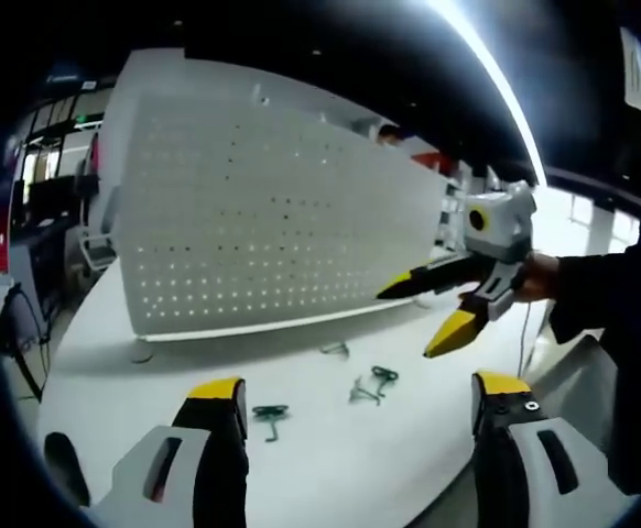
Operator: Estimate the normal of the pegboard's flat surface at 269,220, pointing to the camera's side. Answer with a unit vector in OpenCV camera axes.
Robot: (0.50, 0.32, -0.81)
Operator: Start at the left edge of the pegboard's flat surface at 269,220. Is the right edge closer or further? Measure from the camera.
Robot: Further.
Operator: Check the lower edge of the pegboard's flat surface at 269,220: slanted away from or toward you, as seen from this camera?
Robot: Away.
